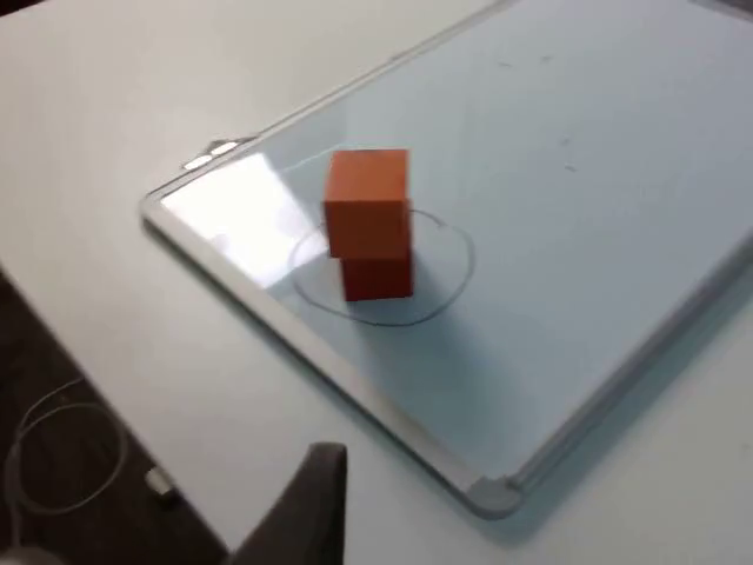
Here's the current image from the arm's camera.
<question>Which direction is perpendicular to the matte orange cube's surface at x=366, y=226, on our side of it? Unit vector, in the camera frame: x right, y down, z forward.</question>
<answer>x=-0.05, y=0.69, z=-0.72</answer>
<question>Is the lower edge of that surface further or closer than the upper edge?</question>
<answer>further</answer>
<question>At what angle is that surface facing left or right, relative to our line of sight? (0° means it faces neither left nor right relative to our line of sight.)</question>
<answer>left by 5°</answer>
